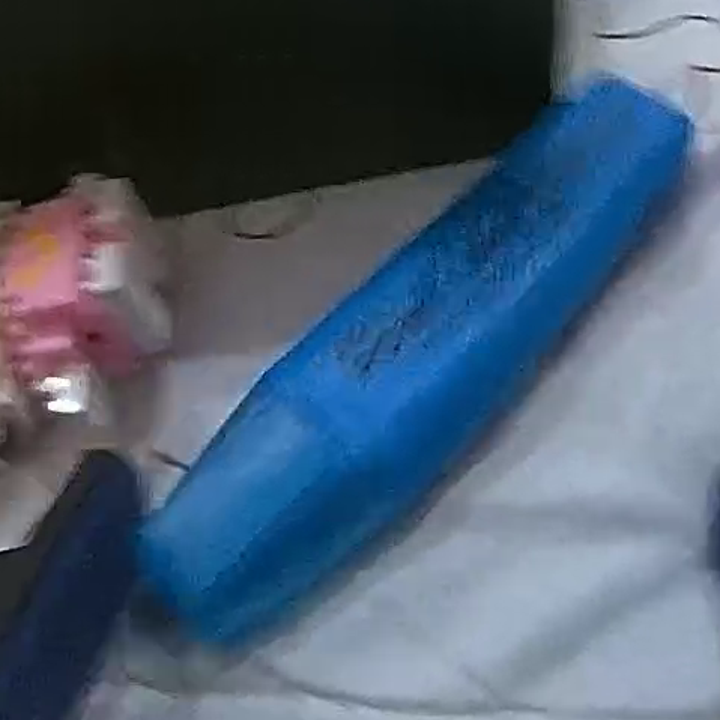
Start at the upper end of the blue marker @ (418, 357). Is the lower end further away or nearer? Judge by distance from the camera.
nearer
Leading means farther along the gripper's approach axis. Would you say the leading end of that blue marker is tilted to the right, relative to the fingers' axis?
yes
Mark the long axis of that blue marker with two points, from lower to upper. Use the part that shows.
(169, 611) and (662, 96)
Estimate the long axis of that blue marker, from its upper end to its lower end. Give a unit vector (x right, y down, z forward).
x=-0.67, y=0.68, z=-0.29
